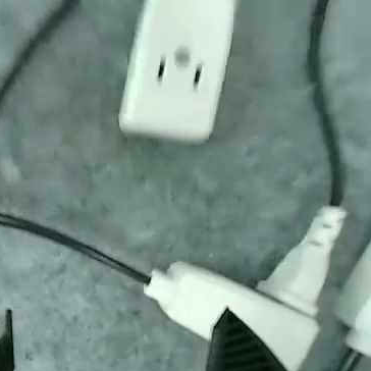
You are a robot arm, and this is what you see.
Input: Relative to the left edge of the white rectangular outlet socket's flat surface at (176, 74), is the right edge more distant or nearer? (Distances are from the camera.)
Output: more distant
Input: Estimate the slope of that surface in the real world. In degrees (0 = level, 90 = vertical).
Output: 1 degree
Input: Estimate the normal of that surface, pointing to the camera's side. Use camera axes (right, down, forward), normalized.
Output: x=0.22, y=0.04, z=-0.97
